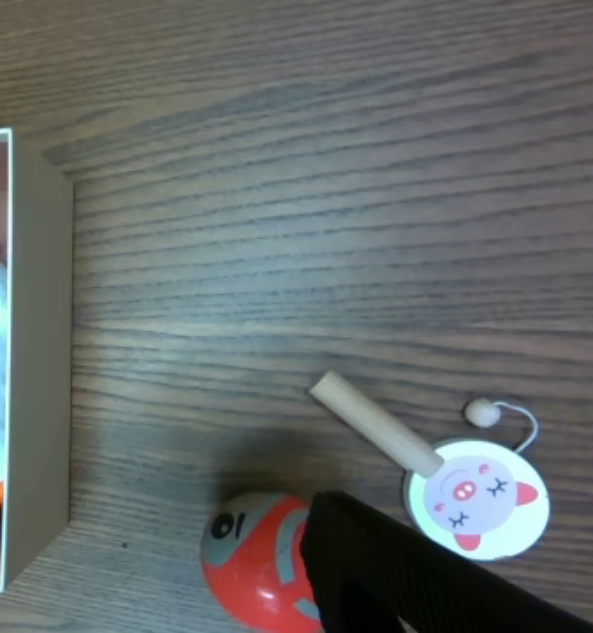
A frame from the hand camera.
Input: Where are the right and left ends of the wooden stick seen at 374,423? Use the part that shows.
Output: 436,470 and 318,380
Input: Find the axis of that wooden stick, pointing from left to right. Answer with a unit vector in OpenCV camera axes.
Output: (0.78, 0.63, 0.03)
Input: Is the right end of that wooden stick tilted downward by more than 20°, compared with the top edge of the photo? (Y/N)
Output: Y
